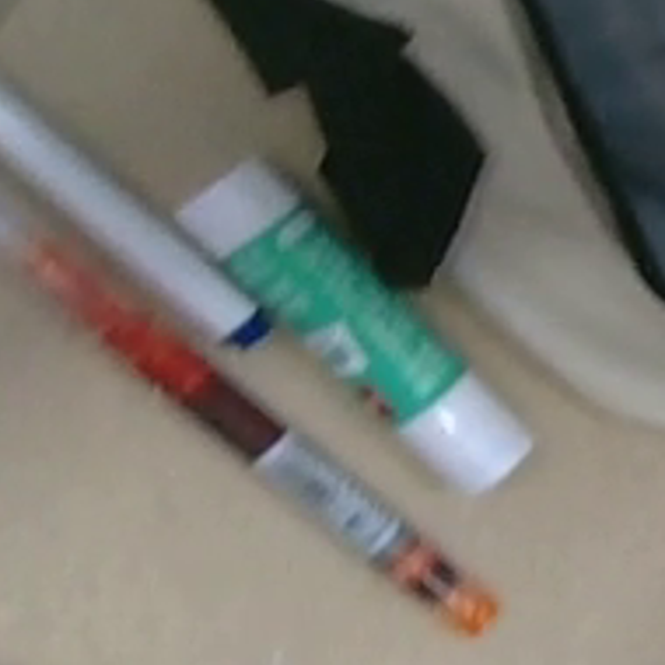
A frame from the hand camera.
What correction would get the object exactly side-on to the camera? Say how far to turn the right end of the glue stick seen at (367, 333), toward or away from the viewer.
turn it 8 deg toward the viewer

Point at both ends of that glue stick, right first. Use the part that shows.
(509, 473) and (215, 181)

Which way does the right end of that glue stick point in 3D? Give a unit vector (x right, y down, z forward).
x=0.66, y=0.74, z=0.12

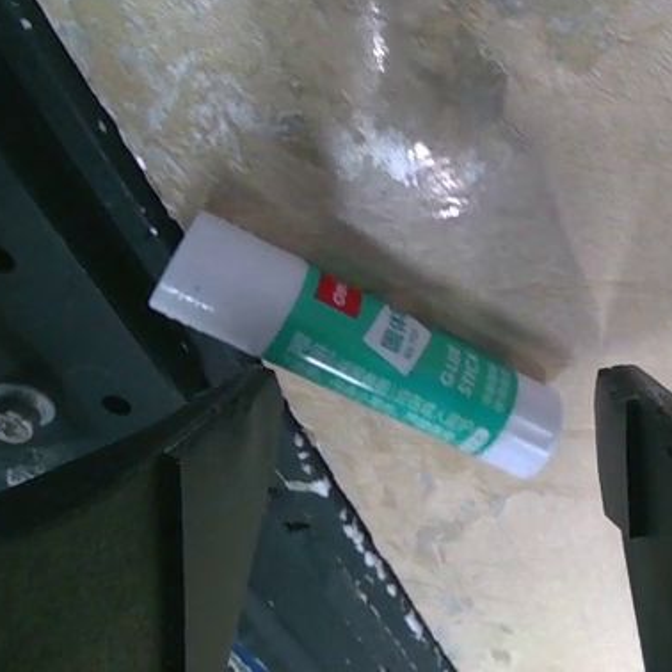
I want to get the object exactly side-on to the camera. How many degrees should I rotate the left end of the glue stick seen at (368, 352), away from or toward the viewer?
turn it 15 deg away from the viewer

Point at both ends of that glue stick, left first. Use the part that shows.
(173, 258) and (556, 443)

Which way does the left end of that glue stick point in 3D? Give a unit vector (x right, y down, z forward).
x=-0.88, y=-0.44, z=-0.19

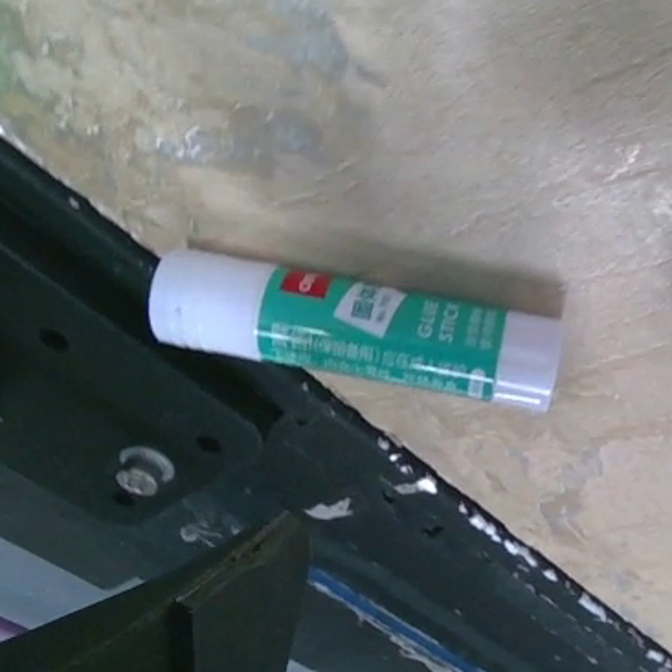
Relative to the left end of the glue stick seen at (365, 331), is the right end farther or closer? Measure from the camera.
closer

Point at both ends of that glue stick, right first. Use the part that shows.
(557, 370) and (151, 287)

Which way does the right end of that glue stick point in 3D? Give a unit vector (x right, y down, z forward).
x=0.96, y=0.19, z=-0.21

